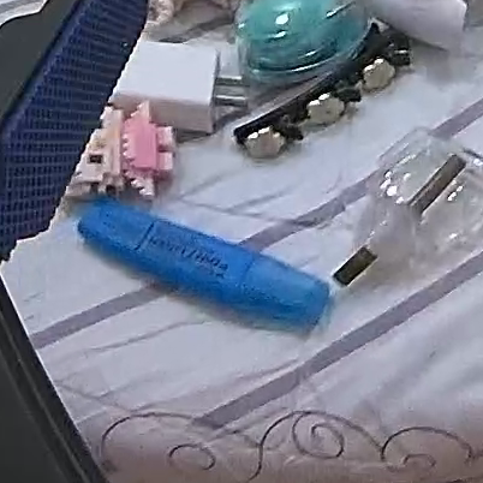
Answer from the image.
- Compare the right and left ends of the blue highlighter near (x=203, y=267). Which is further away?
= the left end
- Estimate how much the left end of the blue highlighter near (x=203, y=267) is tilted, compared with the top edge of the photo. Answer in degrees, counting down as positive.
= -23
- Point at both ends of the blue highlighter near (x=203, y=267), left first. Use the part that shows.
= (x=81, y=210) and (x=329, y=313)
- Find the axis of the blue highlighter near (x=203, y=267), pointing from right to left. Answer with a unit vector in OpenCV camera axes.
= [-0.86, -0.33, 0.39]
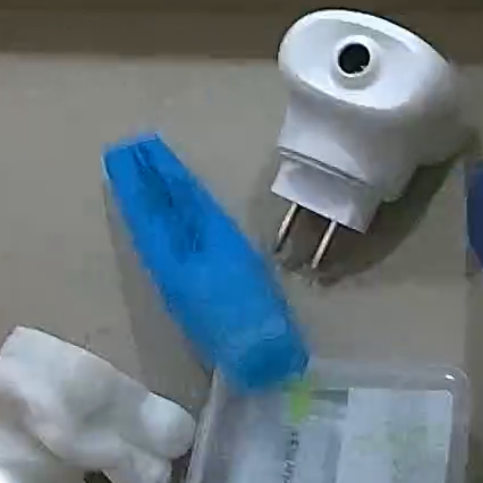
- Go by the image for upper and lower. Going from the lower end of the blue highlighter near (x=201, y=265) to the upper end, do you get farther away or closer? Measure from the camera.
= farther away
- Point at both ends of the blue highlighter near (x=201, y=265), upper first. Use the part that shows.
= (x=124, y=137) and (x=283, y=389)
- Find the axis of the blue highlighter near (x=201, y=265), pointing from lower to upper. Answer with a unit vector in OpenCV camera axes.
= [-0.46, -0.67, 0.58]
